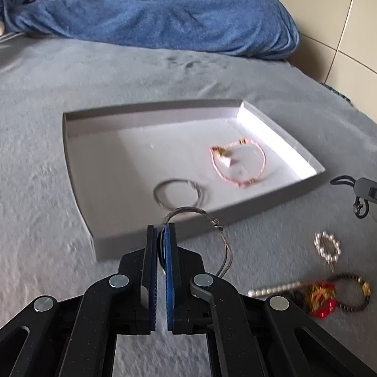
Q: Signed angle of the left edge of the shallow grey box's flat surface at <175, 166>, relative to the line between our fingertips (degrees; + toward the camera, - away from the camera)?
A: 7
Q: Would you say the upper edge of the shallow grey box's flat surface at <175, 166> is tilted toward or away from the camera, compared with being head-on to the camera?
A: Away
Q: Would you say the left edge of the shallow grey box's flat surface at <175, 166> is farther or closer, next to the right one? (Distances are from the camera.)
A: Closer
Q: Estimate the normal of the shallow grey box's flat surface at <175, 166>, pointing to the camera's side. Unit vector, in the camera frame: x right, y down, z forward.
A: (0.21, -0.70, -0.69)
